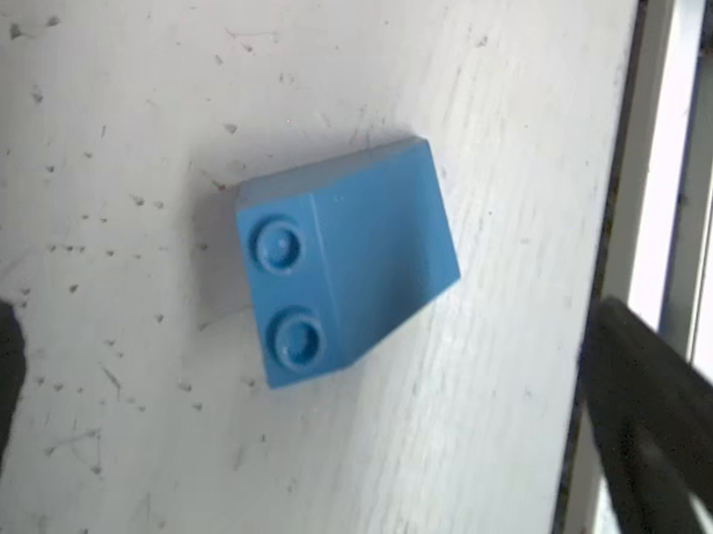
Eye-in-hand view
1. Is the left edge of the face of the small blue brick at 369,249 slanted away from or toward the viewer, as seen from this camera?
toward
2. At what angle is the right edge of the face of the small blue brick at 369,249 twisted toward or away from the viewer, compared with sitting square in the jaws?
44 degrees away
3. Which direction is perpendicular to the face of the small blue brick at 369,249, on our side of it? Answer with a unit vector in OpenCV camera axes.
(0.77, 0.03, -0.64)
